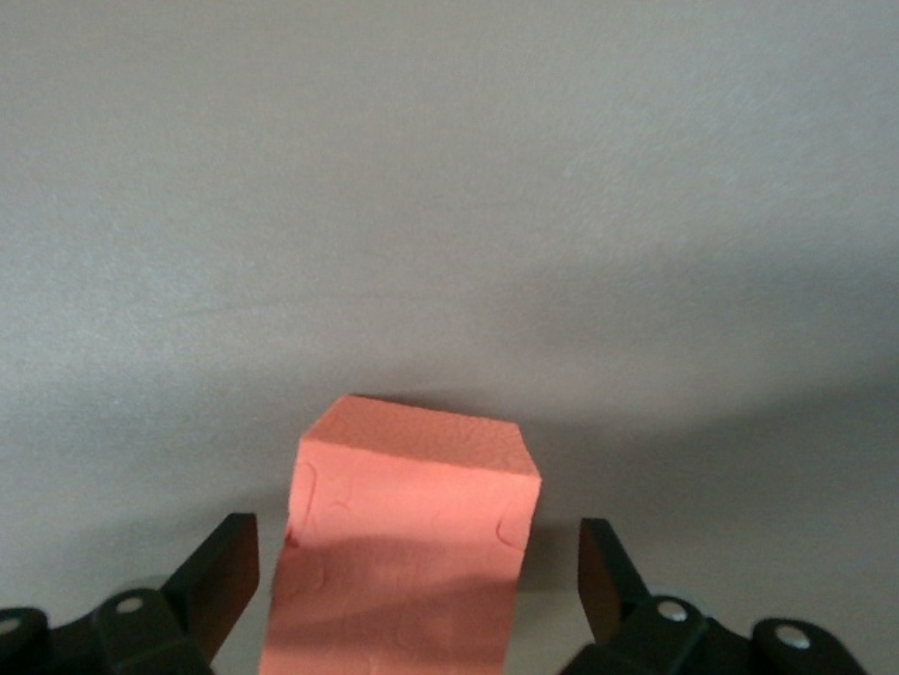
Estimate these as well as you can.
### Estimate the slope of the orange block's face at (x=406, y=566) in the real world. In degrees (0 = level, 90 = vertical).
2°.

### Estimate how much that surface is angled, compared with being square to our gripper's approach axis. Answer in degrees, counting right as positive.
1

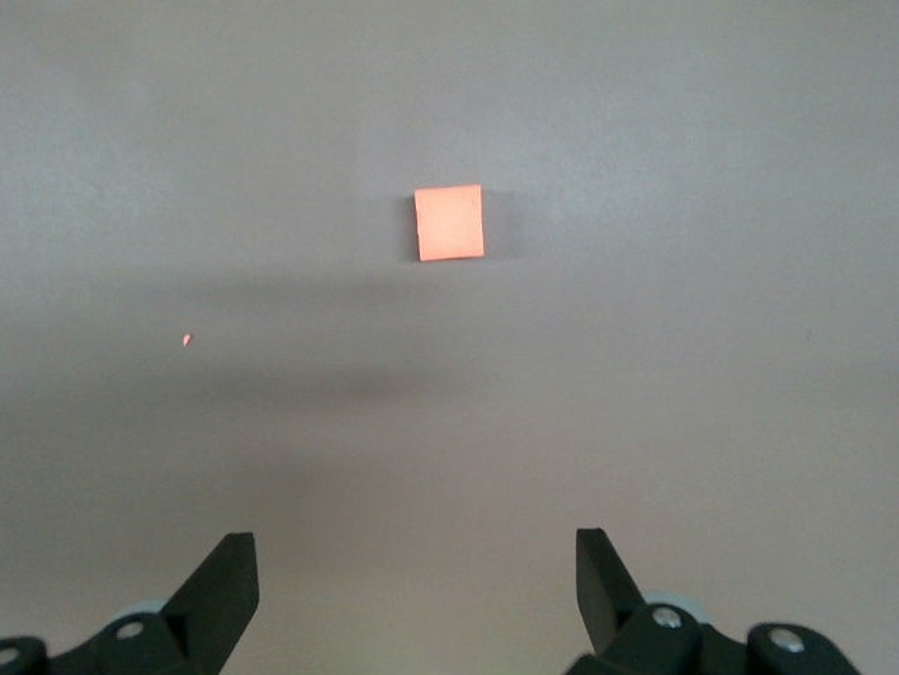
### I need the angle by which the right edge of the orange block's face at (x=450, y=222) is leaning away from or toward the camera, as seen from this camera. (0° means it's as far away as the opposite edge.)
5° toward.

